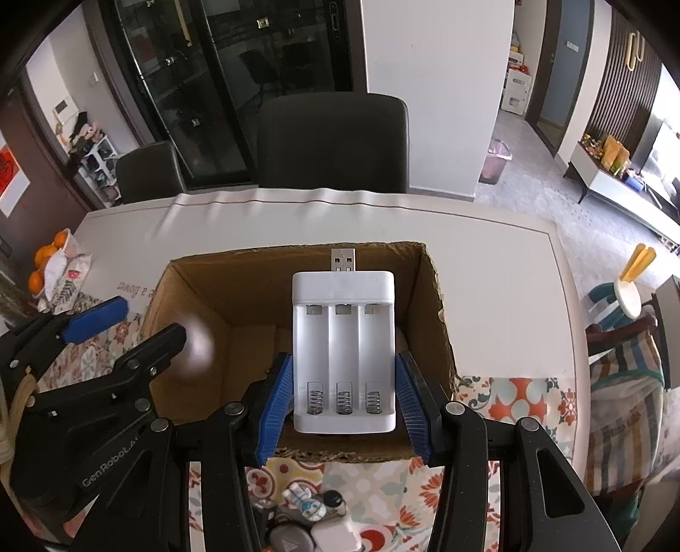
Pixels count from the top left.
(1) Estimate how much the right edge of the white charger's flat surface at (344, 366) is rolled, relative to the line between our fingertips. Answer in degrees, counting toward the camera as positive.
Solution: 2
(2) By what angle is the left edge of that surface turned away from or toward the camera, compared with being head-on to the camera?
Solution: 2 degrees away.
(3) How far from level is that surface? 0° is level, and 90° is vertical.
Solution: 15 degrees.
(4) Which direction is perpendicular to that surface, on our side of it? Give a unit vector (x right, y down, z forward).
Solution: (-0.04, -0.29, -0.96)
